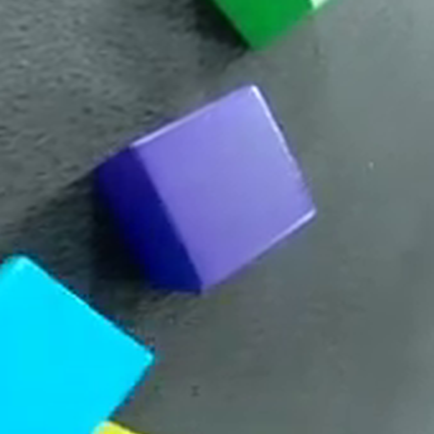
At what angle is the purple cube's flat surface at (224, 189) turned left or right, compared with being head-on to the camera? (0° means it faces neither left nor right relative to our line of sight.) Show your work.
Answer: Normal (right, down, forward): x=0.45, y=-0.08, z=-0.89
Result: right by 28 deg
